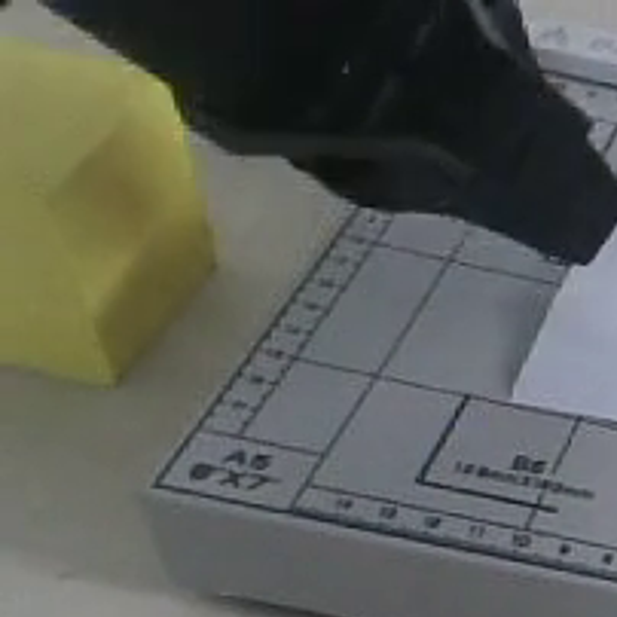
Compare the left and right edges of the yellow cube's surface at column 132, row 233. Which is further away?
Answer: The right edge
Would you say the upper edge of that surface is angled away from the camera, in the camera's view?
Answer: Nope
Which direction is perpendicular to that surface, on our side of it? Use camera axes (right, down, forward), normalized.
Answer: x=0.89, y=0.10, z=-0.45
